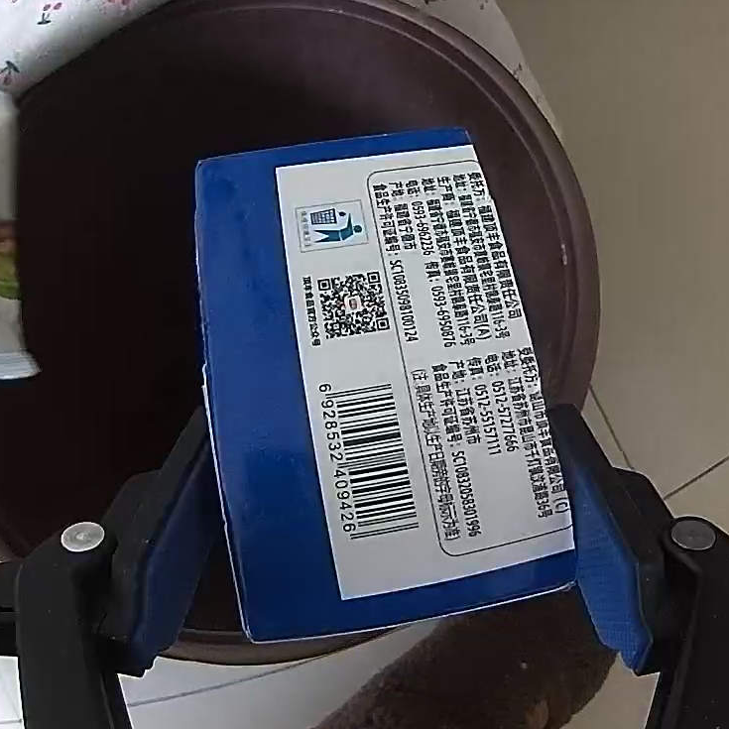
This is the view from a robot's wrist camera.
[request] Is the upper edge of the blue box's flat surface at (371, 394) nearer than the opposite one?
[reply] No.
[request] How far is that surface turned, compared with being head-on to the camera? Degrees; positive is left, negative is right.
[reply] -1
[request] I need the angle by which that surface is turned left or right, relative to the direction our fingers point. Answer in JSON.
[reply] {"direction": "right", "degrees": 3}
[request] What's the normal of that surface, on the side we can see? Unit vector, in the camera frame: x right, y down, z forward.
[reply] (0.01, -0.27, -0.96)
